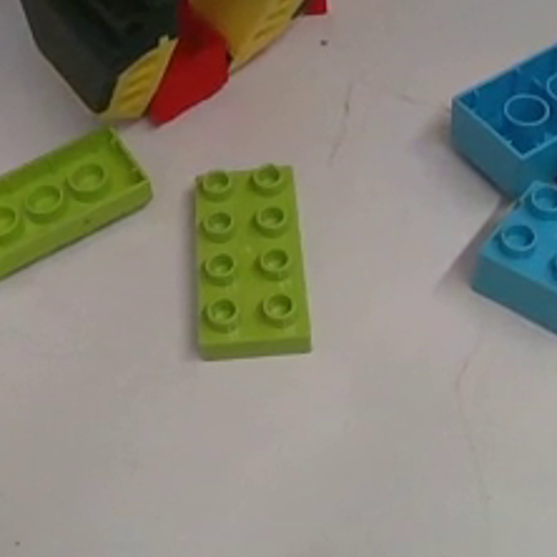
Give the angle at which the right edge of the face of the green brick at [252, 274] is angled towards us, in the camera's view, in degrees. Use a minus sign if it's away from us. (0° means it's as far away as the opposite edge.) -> 6
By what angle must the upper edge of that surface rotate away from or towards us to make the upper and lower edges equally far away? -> turn it 35 degrees towards us
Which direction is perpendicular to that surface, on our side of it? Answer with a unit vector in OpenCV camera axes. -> (-0.06, -0.57, -0.82)
